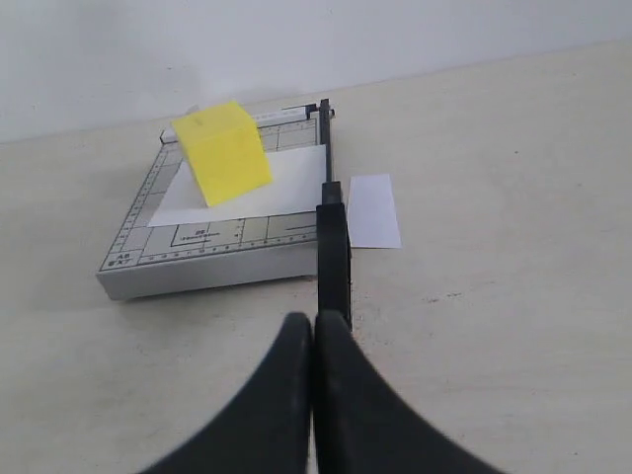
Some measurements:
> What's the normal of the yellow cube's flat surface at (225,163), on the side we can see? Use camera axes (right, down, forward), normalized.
(0.43, 0.51, -0.75)
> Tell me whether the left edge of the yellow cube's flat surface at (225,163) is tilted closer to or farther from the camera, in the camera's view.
closer
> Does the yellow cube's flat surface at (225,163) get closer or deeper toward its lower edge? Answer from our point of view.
deeper
